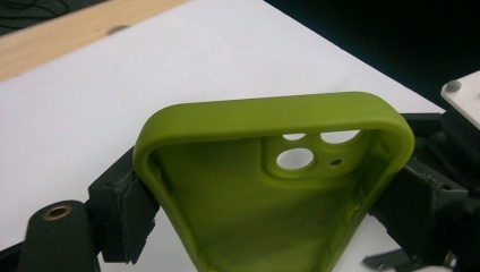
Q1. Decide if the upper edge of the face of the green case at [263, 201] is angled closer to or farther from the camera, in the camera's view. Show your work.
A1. Normal (right, down, forward): x=0.06, y=0.61, z=-0.79
Result: closer

